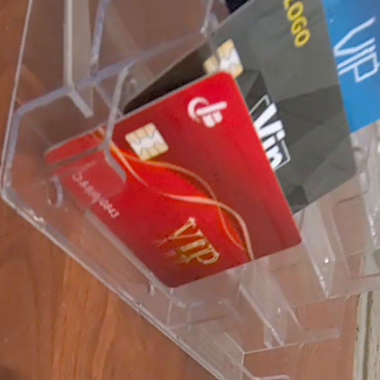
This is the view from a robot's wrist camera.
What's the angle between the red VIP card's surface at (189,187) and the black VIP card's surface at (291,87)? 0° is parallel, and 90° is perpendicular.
22°
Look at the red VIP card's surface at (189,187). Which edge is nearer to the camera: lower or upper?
Upper
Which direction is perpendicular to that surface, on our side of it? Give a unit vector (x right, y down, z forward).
[0.10, 0.77, -0.63]
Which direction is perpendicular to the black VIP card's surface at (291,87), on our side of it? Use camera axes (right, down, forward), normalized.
[0.42, 0.57, -0.71]
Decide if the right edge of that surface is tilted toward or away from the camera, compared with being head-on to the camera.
Away
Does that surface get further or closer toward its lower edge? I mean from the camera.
Further
